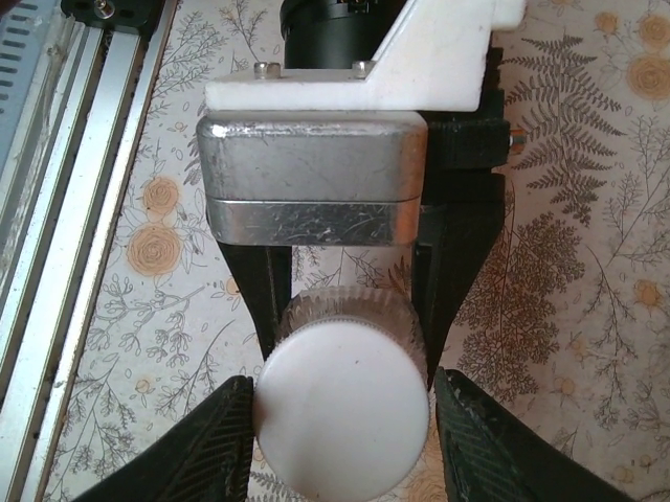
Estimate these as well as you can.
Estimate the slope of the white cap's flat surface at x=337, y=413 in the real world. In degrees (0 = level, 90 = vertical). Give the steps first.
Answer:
Normal (right, down, forward): (-0.03, -0.02, -1.00)
Up: (0.01, -0.16, -0.99)
Result: 8°
